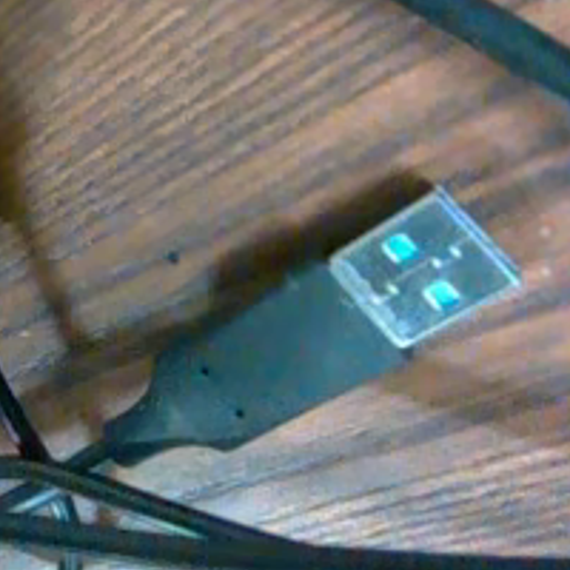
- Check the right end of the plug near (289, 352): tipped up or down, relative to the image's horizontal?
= Up
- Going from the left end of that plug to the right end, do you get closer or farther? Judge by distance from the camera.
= Closer
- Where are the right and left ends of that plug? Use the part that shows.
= (493, 242) and (108, 450)
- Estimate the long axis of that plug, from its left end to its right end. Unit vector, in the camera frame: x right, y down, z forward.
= [0.80, -0.53, -0.30]
